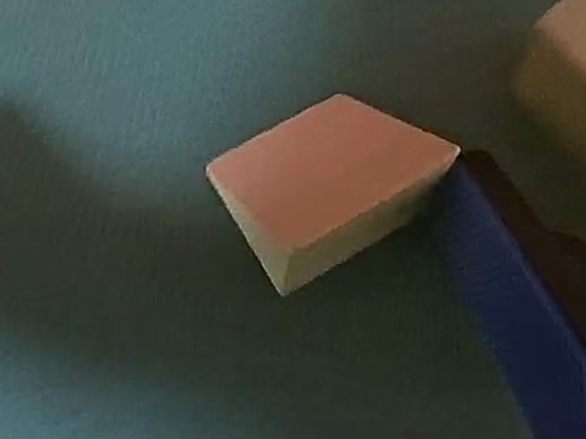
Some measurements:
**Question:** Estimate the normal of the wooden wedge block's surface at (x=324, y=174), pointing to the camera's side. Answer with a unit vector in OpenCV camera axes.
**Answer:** x=-0.09, y=-0.57, z=-0.82

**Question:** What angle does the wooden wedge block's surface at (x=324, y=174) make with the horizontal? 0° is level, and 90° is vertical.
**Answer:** 18 degrees

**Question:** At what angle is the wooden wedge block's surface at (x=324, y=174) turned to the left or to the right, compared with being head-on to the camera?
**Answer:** 4 degrees left

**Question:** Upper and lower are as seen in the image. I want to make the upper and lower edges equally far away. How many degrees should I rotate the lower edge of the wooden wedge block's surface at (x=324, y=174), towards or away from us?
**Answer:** turn it 38 degrees away from us

